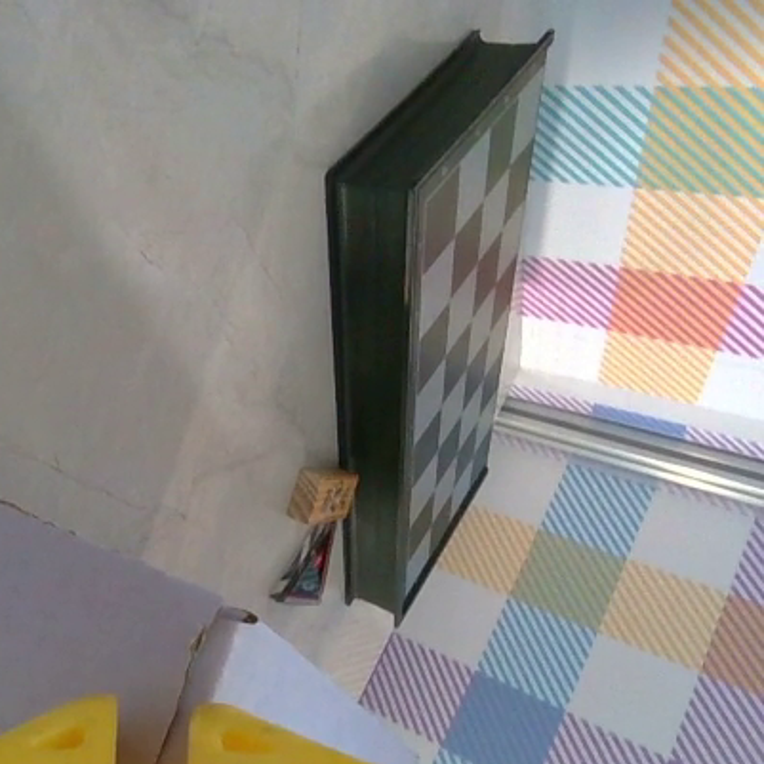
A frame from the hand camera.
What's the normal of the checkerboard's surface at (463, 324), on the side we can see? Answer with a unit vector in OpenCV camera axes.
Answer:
[0.91, 0.27, -0.32]
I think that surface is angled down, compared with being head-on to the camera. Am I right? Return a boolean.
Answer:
True
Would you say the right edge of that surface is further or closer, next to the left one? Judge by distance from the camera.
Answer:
Further
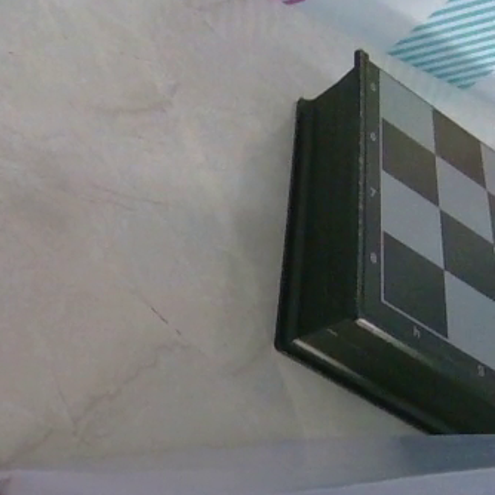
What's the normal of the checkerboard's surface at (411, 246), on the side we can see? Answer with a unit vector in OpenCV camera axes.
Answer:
[0.67, -0.44, -0.60]
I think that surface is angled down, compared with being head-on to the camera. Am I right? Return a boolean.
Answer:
False
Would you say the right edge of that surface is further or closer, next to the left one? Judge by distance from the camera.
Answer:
Further
